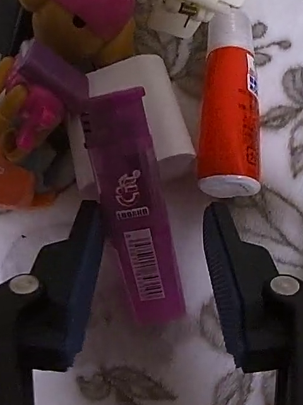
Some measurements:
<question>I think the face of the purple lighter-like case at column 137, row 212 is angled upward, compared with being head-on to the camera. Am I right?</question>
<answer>no</answer>
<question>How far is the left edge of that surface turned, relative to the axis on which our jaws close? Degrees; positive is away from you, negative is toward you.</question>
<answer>2</answer>
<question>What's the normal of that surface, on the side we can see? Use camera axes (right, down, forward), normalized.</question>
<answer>x=-0.04, y=0.35, z=-0.94</answer>
